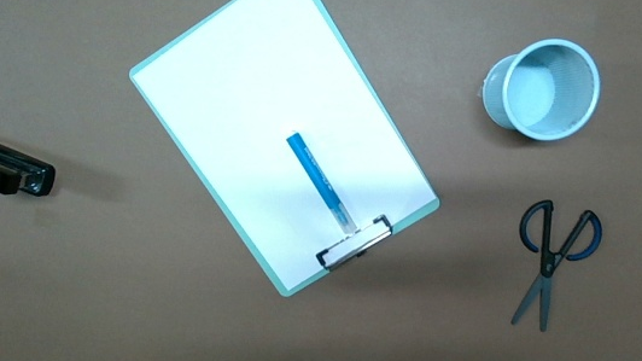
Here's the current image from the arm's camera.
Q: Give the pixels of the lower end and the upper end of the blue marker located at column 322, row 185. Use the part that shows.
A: column 353, row 233 and column 290, row 135
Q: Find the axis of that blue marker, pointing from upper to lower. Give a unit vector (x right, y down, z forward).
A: x=0.53, y=0.84, z=0.14
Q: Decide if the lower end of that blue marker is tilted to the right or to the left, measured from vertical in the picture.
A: To the right.
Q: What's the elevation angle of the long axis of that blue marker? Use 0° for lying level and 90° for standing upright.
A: 6 degrees.
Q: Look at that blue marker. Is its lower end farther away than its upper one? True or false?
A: True.
